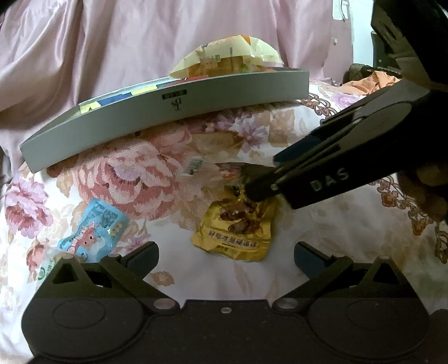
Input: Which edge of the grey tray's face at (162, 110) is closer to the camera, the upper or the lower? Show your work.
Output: Normal (right, down, forward): [0.35, 0.57, -0.74]
Result: the upper edge
